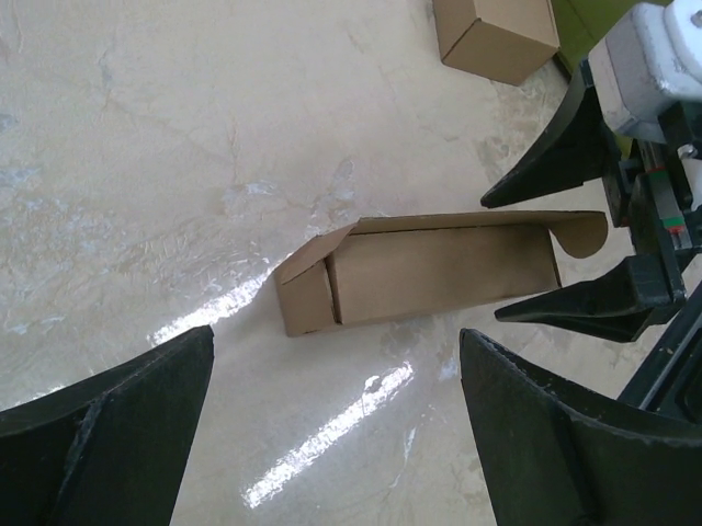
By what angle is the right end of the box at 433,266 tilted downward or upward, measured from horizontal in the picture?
10° up
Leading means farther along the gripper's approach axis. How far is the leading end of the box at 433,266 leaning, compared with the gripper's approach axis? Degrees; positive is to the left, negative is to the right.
-66
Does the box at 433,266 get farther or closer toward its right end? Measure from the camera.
farther
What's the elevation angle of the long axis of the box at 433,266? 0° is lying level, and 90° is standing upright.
0°
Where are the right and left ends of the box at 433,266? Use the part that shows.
609,236 and 277,292
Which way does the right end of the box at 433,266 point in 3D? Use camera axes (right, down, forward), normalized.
(0.89, -0.13, 0.43)
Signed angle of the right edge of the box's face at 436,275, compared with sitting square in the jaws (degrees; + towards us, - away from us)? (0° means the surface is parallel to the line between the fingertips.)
-26
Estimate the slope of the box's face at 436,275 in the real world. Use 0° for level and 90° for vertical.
7°
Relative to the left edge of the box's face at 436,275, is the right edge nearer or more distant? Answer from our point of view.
more distant
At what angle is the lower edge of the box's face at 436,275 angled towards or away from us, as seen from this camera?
10° towards
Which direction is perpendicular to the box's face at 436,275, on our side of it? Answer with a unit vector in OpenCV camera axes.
(0.44, -0.16, -0.88)
